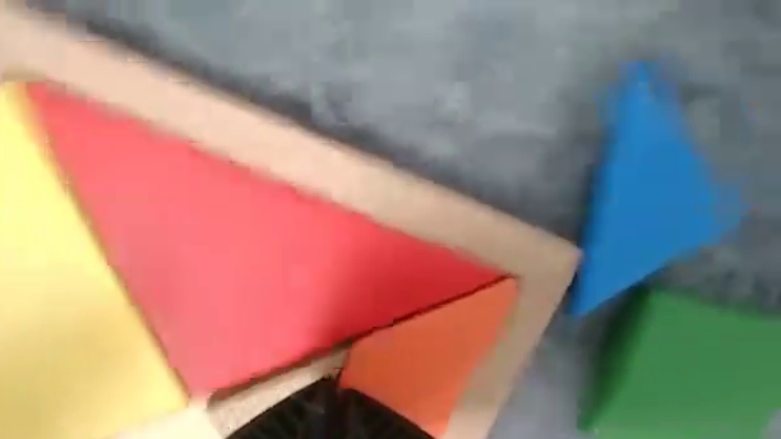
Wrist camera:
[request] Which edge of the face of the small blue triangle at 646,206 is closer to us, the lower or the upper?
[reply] Upper
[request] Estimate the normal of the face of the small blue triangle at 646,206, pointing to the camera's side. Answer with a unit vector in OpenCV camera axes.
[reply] x=-0.04, y=0.21, z=-0.98
